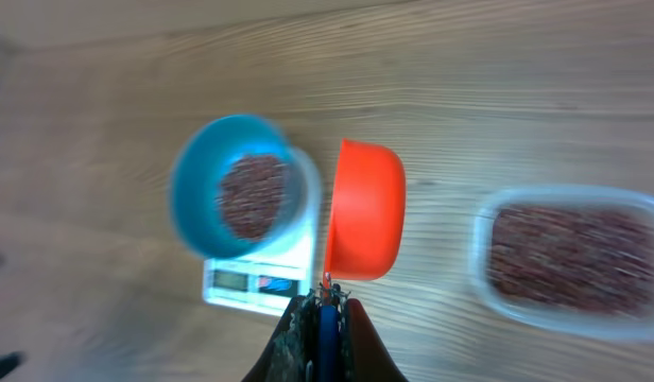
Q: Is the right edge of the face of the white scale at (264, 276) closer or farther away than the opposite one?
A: Closer
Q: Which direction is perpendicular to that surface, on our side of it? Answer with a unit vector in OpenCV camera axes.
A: (-0.38, -0.09, -0.92)
